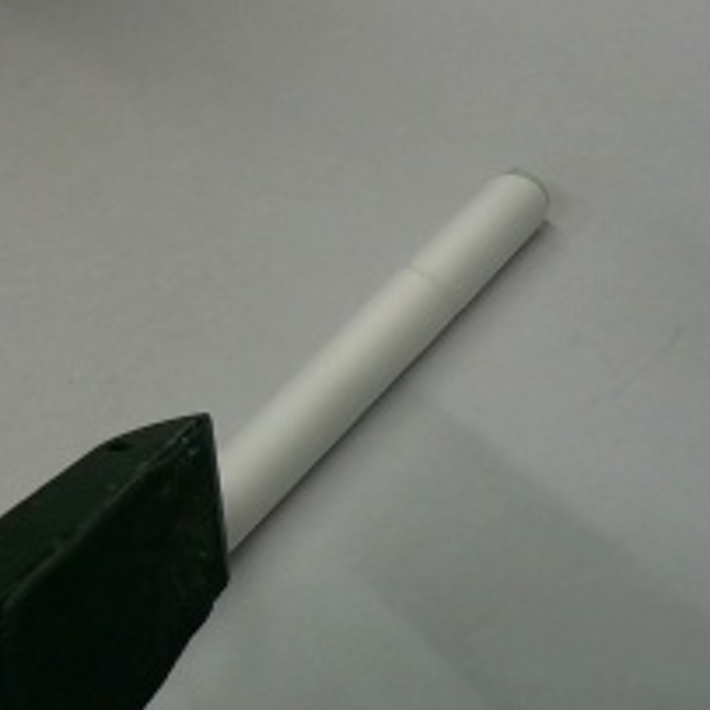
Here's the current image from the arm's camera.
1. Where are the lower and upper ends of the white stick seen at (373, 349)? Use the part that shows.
(201, 527) and (537, 180)
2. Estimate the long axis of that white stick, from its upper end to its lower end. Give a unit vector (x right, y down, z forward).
(-0.68, 0.71, -0.16)
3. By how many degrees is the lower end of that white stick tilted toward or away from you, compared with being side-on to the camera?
12 degrees toward
